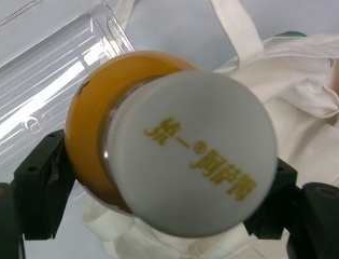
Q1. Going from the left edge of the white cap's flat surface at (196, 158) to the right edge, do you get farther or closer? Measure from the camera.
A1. farther

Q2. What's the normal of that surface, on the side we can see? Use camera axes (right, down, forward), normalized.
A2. (0.25, 0.02, -0.97)

